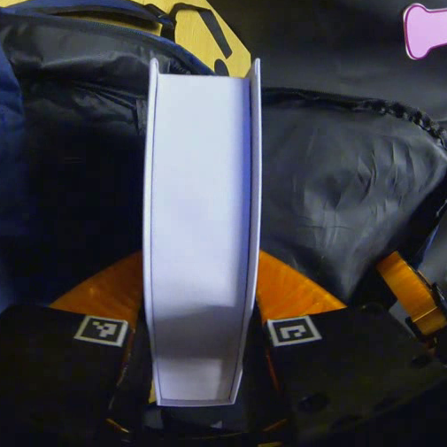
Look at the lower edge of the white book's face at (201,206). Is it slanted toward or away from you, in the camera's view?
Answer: Away
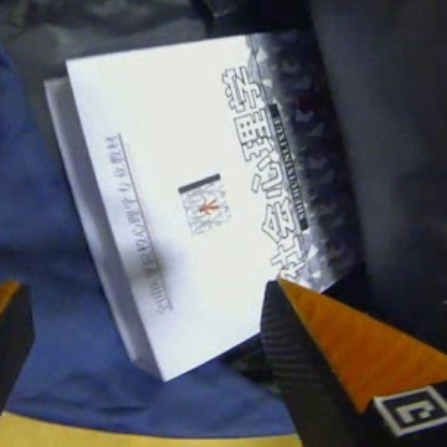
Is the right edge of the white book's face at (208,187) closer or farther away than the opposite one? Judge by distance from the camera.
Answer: Farther away
